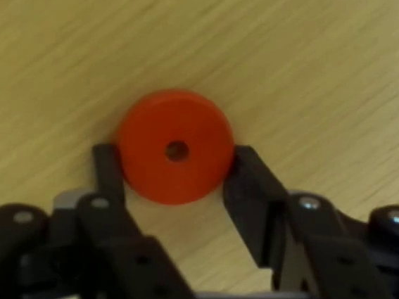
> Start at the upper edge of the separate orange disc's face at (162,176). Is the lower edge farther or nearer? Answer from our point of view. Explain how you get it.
Normal (right, down, forward): x=0.22, y=0.28, z=-0.93
Result: Farther
